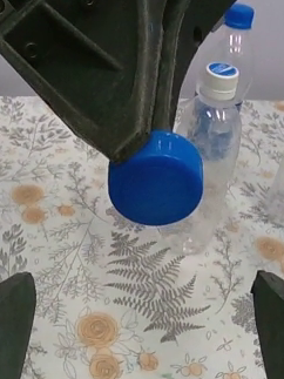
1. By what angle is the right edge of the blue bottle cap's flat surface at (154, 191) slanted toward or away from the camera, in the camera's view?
5° toward the camera
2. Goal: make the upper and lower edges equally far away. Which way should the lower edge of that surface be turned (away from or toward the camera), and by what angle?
Turn it 34° toward the camera
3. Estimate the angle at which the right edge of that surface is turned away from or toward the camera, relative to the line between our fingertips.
5° toward the camera
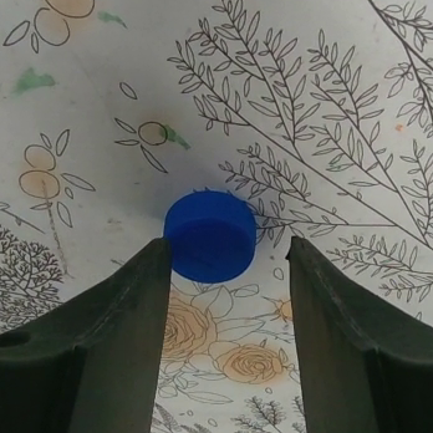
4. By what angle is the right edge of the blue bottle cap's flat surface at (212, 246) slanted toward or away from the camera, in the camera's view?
3° toward the camera
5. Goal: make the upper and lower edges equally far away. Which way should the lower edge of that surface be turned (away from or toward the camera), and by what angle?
Turn it 40° toward the camera
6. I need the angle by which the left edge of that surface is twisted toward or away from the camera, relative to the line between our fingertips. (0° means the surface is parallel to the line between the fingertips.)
0°
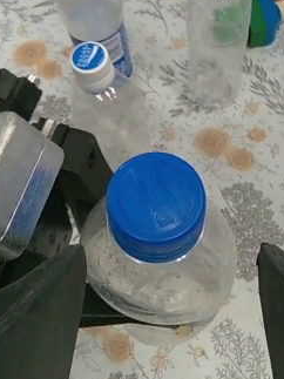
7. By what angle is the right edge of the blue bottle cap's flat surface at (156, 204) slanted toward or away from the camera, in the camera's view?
0°
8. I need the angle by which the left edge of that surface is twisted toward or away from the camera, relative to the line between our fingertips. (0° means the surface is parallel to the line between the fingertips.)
3° toward the camera
